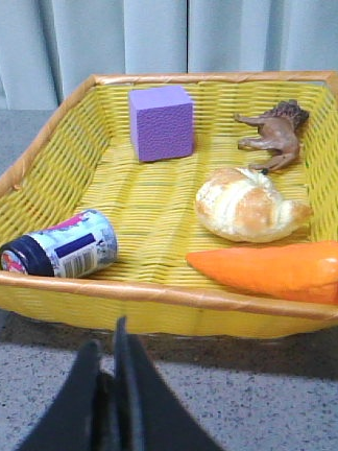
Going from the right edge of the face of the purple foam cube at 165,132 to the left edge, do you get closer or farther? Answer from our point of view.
closer
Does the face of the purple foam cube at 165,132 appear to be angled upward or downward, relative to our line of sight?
downward
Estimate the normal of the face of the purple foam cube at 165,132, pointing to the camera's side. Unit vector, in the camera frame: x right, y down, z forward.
x=0.23, y=0.55, z=-0.80
